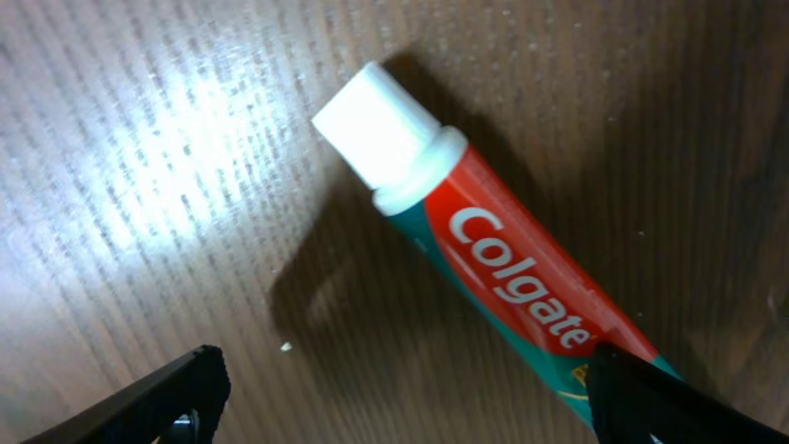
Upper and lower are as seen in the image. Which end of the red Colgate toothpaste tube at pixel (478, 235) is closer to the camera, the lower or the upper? The upper end.
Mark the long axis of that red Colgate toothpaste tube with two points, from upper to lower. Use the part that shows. (344, 87) and (632, 408)
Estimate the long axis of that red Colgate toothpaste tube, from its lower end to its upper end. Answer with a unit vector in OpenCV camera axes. [-0.67, -0.70, -0.25]
